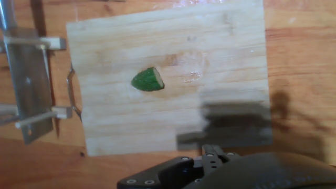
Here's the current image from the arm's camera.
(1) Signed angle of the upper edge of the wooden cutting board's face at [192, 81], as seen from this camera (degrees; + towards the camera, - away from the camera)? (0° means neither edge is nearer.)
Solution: 5
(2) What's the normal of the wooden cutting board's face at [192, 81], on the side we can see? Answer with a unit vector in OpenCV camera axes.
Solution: (-0.14, 0.13, -0.98)
